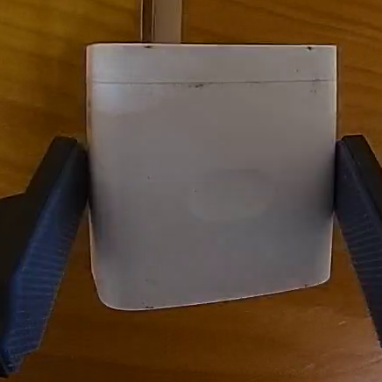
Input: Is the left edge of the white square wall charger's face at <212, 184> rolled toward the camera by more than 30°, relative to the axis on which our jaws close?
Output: no
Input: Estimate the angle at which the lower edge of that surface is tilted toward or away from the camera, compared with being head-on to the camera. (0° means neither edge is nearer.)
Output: 16° away from the camera
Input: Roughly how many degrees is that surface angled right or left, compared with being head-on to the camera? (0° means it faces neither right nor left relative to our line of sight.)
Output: 16° right
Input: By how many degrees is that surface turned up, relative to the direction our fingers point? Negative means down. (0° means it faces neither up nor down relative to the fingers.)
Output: 18
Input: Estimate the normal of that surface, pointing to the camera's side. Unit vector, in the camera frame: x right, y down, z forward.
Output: (0.22, 0.28, -0.94)
